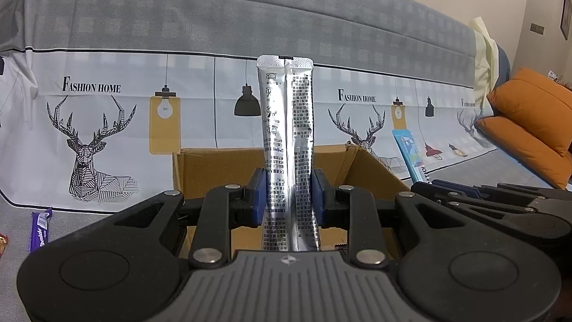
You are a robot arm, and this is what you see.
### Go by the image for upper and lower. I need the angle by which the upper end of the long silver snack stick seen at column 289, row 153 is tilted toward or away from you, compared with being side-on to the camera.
Away from me by 3 degrees

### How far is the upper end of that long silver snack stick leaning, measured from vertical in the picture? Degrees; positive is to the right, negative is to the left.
-2

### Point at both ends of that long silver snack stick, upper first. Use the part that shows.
column 286, row 54 and column 293, row 251

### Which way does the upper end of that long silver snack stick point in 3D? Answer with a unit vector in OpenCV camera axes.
(-0.03, -1.00, 0.02)

